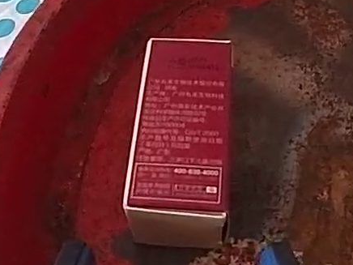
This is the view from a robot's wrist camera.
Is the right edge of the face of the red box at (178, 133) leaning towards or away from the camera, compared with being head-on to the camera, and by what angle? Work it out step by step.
Normal (right, down, forward): (-0.05, -0.53, -0.84)
Result: 3° towards the camera.
